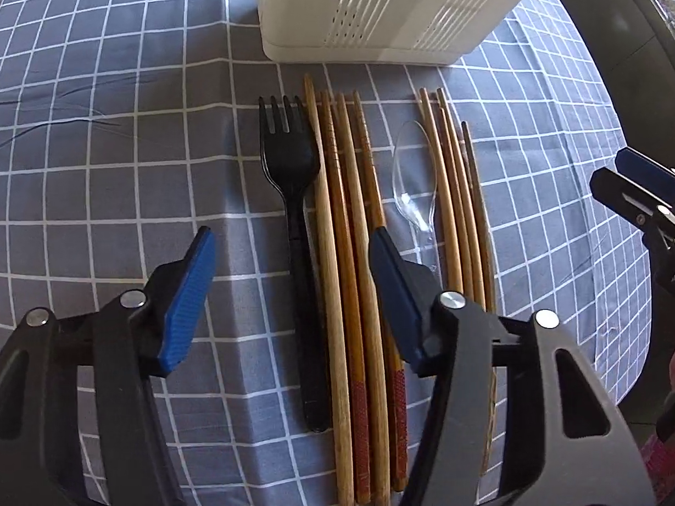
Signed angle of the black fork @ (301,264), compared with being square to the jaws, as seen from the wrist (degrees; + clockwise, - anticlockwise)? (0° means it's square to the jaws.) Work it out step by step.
Ends: upper (284,95); lower (319,431)
Axis, lower to upper (right, down, forward): x=-0.12, y=-0.99, z=0.02
Fingers: x=-0.13, y=-0.54, z=0.83
Result: -7
